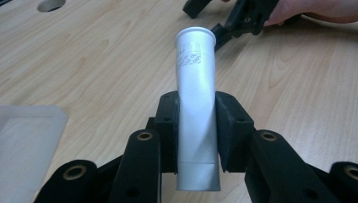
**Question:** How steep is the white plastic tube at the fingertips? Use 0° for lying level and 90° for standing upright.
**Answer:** 14 deg

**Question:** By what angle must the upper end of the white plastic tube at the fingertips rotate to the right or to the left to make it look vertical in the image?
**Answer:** turn it to the right by 1 deg

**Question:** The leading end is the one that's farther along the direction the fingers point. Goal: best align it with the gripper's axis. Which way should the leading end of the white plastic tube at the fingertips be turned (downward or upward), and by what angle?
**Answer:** turn it downward by 54 deg

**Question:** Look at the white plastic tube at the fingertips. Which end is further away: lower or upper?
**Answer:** the upper end

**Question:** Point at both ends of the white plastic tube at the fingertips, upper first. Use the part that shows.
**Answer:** 196,27 and 198,190

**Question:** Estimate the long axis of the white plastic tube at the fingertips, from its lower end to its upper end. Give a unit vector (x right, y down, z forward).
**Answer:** [0.02, -0.95, 0.32]

